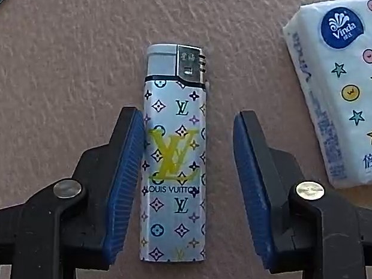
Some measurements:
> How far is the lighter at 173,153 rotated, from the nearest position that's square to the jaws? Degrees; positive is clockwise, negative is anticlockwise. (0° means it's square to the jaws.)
-1
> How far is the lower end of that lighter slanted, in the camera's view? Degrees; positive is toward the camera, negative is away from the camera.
7
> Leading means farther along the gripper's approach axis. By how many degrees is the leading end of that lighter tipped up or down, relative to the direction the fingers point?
up by 48°
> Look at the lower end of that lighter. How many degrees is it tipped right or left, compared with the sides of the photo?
right by 1°
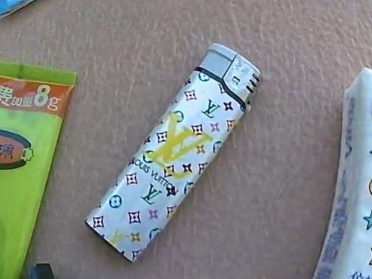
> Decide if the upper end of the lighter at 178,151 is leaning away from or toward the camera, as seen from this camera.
away
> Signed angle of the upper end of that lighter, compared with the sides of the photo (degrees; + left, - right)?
-35
